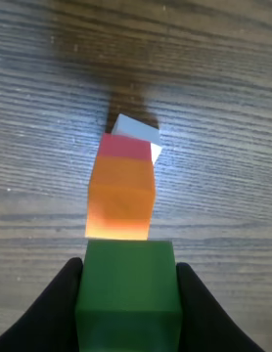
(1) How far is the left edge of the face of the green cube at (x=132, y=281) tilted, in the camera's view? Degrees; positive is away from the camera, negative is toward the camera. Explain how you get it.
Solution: Normal (right, down, forward): [0.04, -0.81, -0.59]
Result: -3
